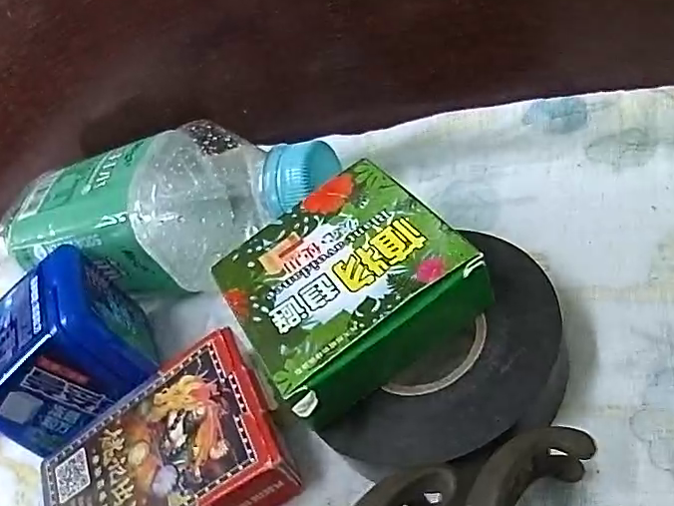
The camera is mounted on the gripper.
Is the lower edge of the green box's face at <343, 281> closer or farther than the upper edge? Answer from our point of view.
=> closer
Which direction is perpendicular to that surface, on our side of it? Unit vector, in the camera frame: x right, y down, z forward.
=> x=-0.40, y=-0.64, z=-0.66
